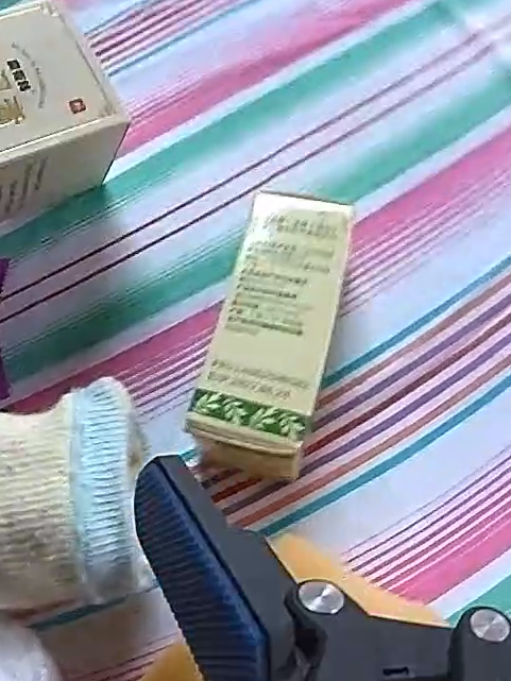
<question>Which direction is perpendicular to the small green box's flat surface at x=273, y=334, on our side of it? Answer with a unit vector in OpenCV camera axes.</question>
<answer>x=-0.06, y=-0.41, z=-0.91</answer>
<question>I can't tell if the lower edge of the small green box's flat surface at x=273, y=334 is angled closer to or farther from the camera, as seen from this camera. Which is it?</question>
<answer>Closer.</answer>
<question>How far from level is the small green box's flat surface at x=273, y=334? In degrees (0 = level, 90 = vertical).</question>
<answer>1°.</answer>
